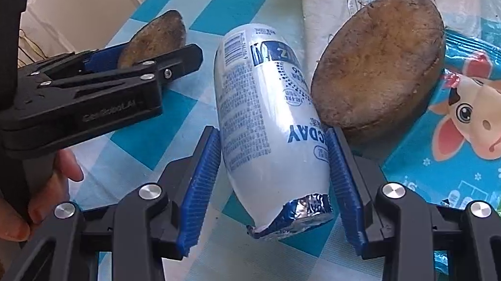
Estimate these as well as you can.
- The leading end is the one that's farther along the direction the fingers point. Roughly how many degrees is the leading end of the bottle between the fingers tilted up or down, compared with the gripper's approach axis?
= Up by 37°.
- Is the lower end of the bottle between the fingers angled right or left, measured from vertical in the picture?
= Right.
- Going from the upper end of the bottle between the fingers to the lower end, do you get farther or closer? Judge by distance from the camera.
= Closer.
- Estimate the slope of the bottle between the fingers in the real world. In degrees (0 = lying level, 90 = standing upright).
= 6°.
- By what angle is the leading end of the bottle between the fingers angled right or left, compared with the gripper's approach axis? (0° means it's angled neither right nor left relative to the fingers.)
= Left by 15°.
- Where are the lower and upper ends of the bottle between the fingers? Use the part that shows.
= [294, 236] and [246, 24]
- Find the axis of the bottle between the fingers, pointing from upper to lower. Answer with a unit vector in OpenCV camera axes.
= (0.17, 0.90, -0.40)
